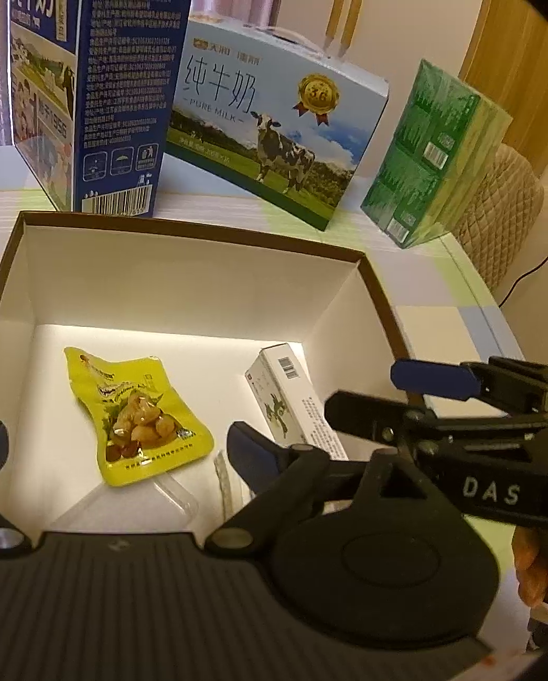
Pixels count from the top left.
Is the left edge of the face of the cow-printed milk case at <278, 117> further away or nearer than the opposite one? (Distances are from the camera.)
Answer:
Further away.
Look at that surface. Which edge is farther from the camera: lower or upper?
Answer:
The lower edge.
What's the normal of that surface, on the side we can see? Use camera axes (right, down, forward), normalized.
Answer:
[-0.32, 0.66, -0.68]
